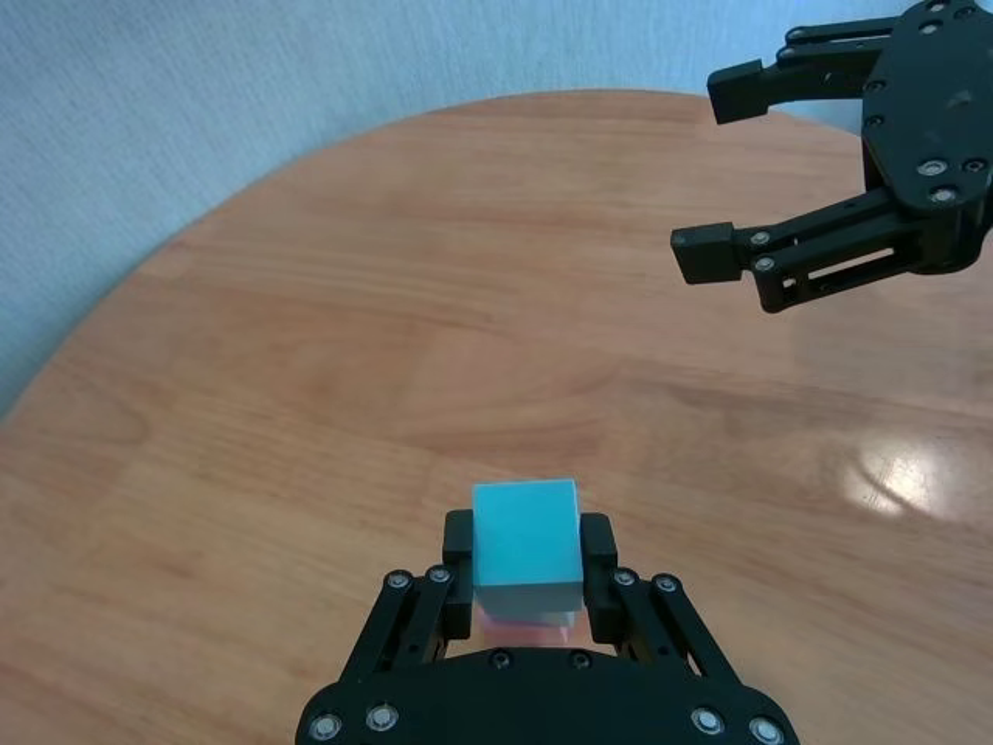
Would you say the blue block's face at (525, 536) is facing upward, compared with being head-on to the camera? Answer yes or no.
yes
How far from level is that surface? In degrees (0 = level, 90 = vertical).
4°
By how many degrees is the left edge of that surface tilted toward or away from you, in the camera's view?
away from me by 4°
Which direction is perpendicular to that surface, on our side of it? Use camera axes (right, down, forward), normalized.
(-0.10, -0.57, -0.81)
